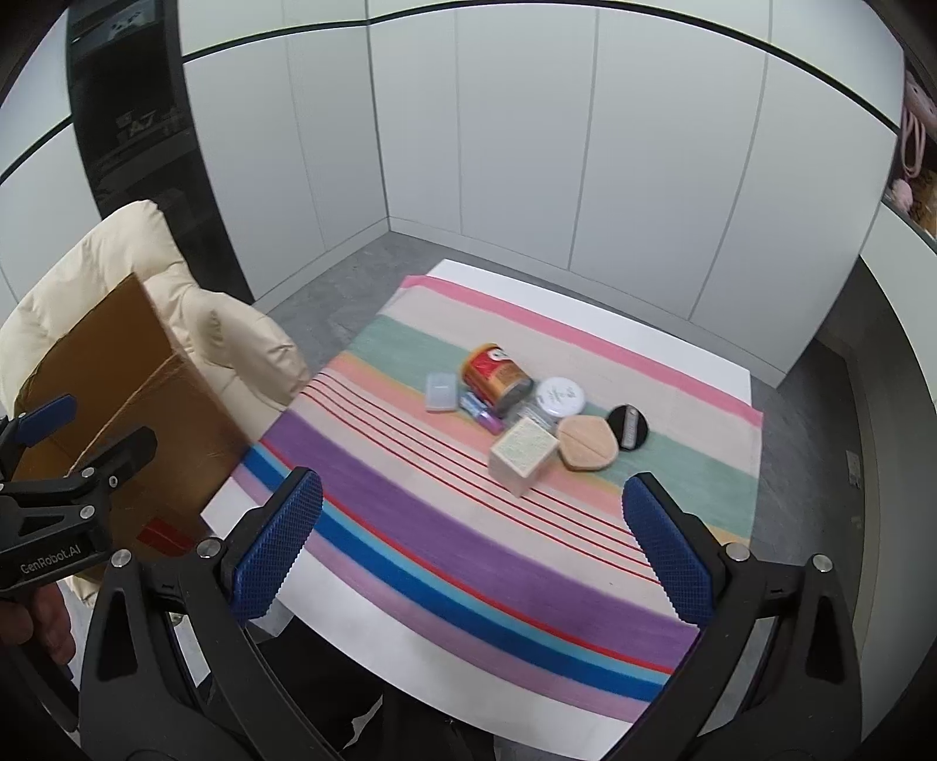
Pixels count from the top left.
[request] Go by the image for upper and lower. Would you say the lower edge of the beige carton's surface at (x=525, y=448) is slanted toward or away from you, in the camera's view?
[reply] toward
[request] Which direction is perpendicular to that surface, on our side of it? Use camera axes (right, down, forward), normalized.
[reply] x=-0.02, y=-0.64, z=-0.77
